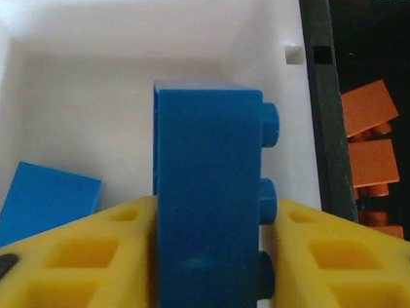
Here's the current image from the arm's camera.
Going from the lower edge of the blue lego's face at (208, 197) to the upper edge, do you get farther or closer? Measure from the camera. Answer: Closer
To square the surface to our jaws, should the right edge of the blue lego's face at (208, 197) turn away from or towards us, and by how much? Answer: Turn it towards us by 9°
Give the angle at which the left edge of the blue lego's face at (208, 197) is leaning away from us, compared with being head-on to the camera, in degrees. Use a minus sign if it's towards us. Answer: -9
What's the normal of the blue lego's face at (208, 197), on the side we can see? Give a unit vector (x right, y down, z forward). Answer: (0.13, 0.31, -0.94)
